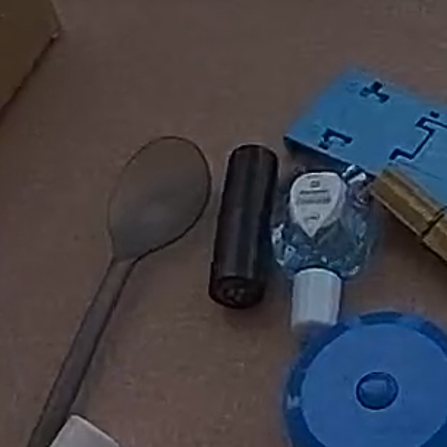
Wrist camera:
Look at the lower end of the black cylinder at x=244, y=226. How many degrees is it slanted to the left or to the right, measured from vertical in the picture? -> 8 degrees left.
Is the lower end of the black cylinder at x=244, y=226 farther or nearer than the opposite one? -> Nearer.
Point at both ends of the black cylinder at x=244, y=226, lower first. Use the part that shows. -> x=234, y=309 and x=256, y=144
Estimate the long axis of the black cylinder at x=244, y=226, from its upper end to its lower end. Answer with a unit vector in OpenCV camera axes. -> (-0.12, 0.80, -0.59)
